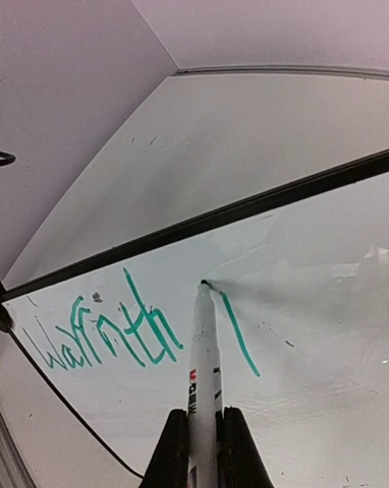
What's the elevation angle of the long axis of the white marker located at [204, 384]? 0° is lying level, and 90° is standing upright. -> 23°.
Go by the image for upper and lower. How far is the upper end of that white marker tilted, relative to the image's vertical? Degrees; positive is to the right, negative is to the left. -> 0
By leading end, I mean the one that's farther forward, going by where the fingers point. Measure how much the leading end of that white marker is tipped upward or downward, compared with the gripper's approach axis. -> 2° upward.
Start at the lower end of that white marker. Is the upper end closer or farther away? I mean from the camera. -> Farther away.
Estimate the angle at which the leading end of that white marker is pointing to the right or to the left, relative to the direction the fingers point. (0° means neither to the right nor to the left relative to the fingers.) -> 0°.
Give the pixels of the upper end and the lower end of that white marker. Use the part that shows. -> [204, 281] and [203, 487]
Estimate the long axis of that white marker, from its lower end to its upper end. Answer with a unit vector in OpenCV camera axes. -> [0.03, -0.47, 0.88]
